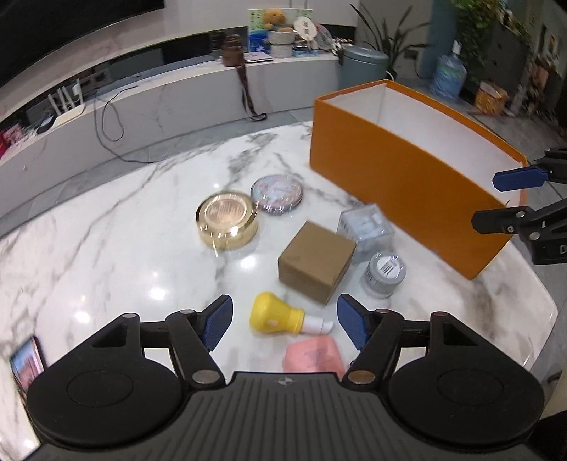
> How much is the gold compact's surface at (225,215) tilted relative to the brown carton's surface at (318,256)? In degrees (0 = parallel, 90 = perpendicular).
1 degree
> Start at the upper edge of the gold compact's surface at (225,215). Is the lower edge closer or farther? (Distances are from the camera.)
Closer
